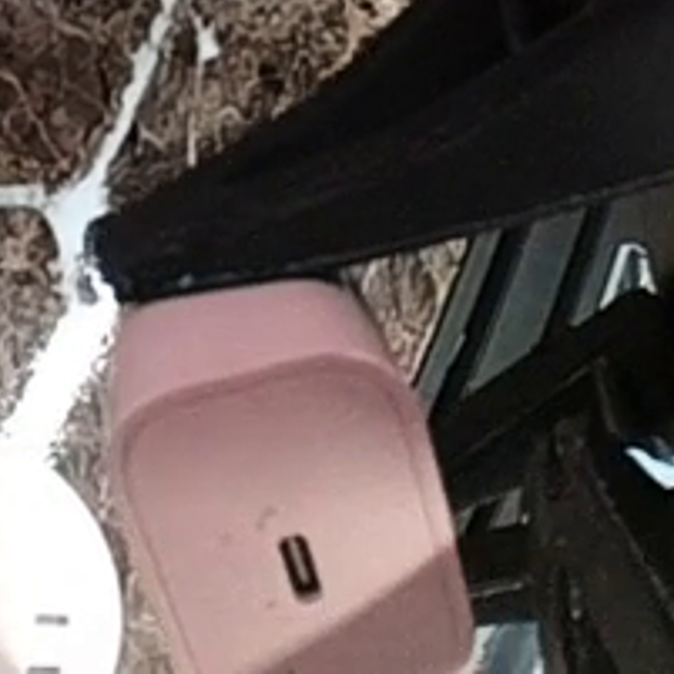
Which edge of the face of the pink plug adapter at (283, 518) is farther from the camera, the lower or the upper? lower
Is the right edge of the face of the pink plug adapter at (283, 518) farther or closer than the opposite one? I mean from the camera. farther
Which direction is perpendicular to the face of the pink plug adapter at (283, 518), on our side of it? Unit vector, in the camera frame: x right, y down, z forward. x=0.18, y=0.36, z=-0.92
